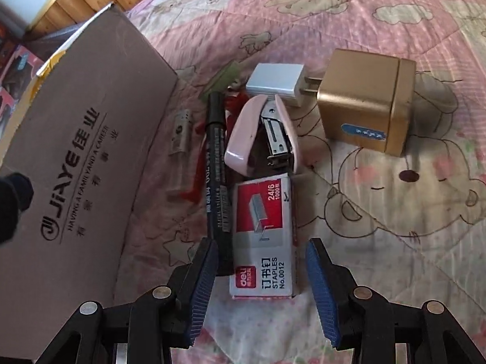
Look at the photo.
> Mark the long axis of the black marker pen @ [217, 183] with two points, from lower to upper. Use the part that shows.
[225, 275] and [213, 92]
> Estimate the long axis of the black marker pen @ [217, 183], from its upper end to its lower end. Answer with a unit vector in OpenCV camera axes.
x=0.10, y=0.91, z=-0.41
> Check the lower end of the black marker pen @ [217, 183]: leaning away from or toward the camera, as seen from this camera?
Toward
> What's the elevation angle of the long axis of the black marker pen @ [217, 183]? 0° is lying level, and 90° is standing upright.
3°
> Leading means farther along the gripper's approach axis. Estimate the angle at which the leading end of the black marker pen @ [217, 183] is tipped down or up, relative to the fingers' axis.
50° up
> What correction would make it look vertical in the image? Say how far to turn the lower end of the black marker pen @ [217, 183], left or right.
Turn it 4° left
